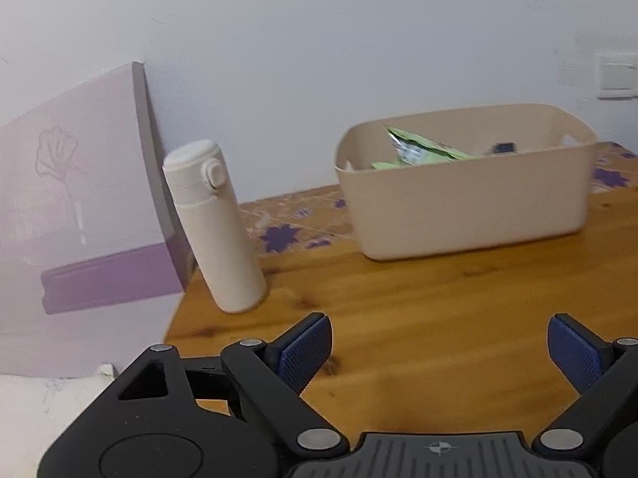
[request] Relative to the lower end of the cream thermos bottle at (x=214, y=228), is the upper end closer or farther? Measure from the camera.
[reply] Closer
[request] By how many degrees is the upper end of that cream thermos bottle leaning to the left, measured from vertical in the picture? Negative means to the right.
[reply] 21
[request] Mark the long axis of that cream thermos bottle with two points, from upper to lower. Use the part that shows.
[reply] (x=186, y=144) and (x=248, y=310)
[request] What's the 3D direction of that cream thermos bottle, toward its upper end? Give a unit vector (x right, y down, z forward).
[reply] x=-0.25, y=-0.85, z=-0.46
